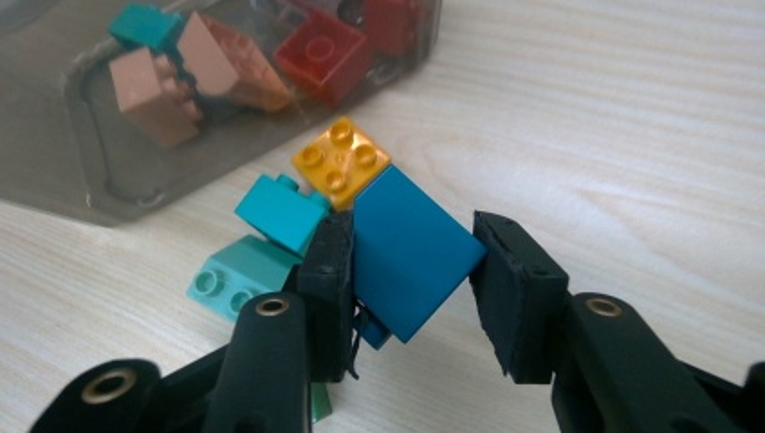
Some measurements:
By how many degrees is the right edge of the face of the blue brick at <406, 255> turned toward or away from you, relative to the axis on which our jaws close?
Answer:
Toward by 6 degrees.
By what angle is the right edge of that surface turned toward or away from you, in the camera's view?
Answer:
Toward by 2 degrees.
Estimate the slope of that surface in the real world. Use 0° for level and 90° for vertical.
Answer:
7 degrees.
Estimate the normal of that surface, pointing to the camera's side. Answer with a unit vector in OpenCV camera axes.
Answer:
x=-0.10, y=-0.23, z=-0.97
